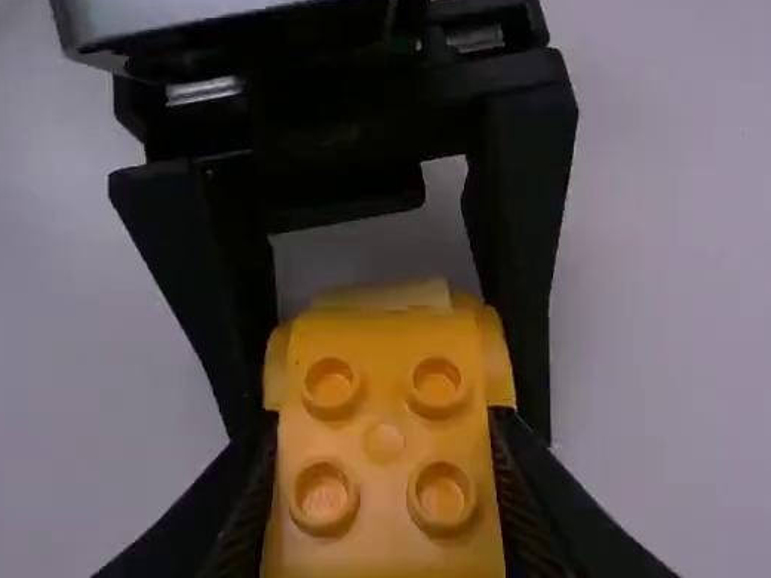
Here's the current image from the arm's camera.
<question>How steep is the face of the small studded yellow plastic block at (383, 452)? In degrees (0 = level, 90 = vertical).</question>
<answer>8 degrees</answer>
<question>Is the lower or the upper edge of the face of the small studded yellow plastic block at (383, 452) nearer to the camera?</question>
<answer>lower</answer>
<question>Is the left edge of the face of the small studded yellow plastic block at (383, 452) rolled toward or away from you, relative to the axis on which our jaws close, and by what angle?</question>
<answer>1 degree away</answer>
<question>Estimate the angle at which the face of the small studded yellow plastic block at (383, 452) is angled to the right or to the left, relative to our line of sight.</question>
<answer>2 degrees left</answer>
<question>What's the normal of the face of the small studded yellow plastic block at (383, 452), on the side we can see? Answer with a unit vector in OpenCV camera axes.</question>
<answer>(-0.03, -0.52, -0.85)</answer>
